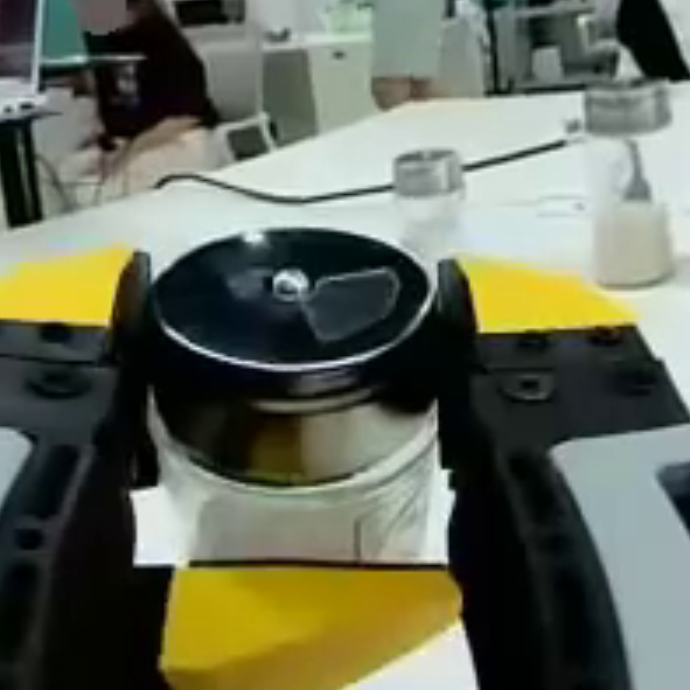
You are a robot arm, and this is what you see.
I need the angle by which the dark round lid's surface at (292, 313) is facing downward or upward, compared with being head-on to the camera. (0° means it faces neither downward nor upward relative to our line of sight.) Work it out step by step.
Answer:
Normal (right, down, forward): [0.02, -0.67, -0.74]
Result: 44 degrees up.
